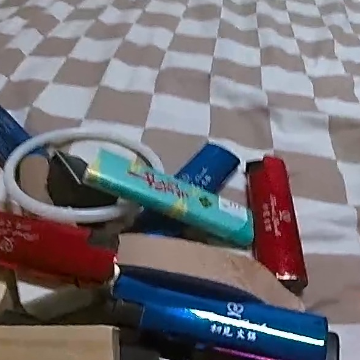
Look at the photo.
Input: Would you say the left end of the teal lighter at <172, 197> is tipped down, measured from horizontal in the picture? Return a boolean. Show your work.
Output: Ends: left <88, 163>; right <255, 234>
Result: false
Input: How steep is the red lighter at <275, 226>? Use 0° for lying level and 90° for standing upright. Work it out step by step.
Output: Ends: upper <259, 157>; lower <290, 295>
Axis, lower to upper (right, down, forward): (-0.02, -0.70, 0.71)
Up: (0.05, -0.70, -0.71)
Result: 1°
